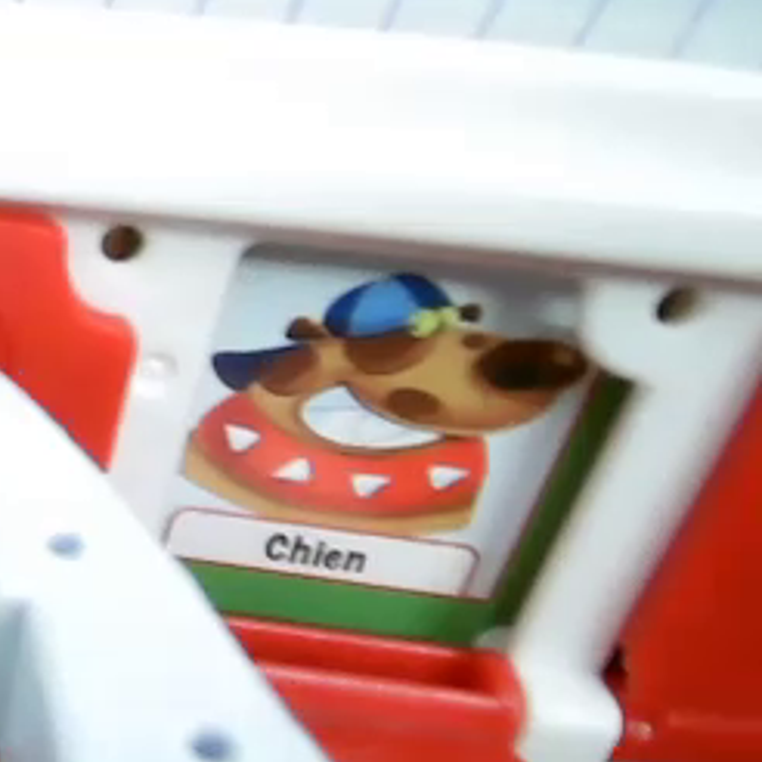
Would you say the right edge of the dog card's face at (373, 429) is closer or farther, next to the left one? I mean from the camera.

Farther

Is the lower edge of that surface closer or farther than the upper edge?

Farther

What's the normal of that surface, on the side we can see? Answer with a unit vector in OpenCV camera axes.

x=0.29, y=0.52, z=-0.80

